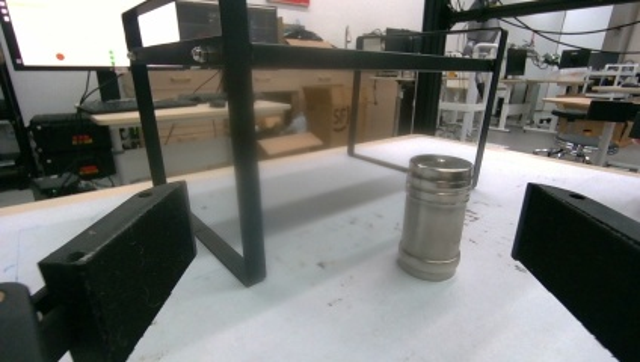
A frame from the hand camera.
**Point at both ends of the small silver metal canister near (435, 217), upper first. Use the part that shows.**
(445, 155) and (425, 279)

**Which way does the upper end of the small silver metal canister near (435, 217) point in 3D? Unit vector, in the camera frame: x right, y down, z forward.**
x=0.03, y=-0.94, z=-0.34

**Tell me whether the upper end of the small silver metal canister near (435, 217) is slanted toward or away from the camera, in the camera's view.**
toward

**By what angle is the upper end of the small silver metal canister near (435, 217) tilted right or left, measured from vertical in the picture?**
9 degrees right

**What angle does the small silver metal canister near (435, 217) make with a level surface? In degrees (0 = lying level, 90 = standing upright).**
89 degrees

